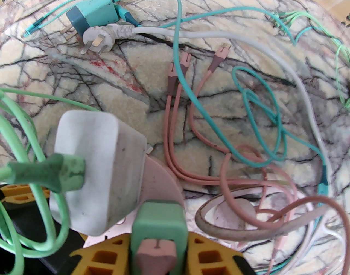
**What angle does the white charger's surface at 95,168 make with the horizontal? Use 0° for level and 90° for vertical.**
2°

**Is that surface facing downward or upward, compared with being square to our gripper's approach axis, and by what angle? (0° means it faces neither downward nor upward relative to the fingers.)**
up by 34°

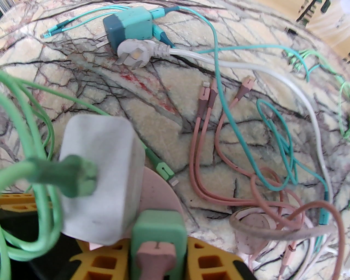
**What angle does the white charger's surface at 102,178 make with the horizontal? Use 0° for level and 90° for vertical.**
3°

